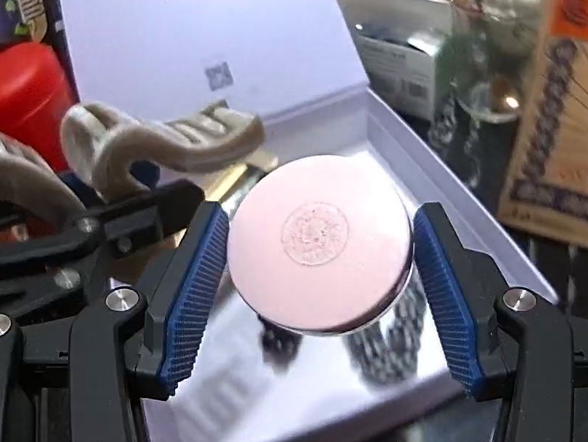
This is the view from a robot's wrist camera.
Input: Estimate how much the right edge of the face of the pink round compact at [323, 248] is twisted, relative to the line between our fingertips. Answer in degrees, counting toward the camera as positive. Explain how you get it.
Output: Normal (right, down, forward): x=-0.28, y=-0.34, z=-0.90
Line between the fingertips: x=1.00, y=0.01, z=-0.06
Result: 13
